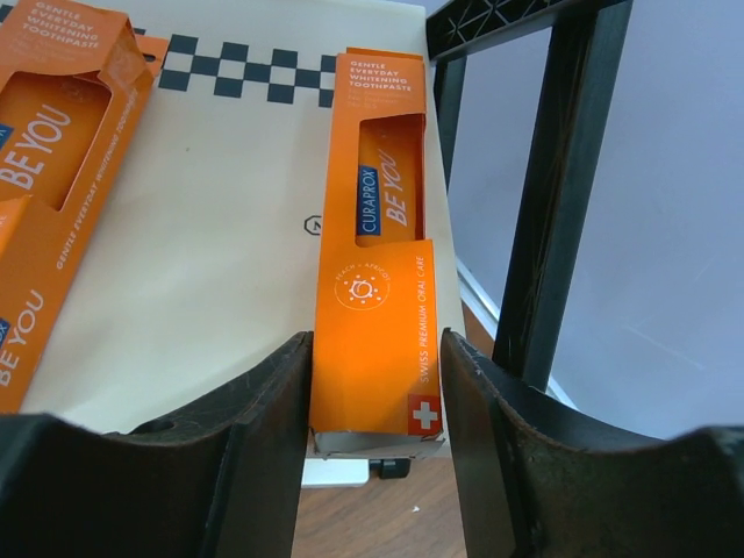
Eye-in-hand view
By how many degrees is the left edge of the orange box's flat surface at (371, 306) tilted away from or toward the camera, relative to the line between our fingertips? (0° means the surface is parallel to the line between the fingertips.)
0 deg
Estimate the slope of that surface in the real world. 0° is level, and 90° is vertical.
11 deg
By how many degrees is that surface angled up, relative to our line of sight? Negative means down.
24
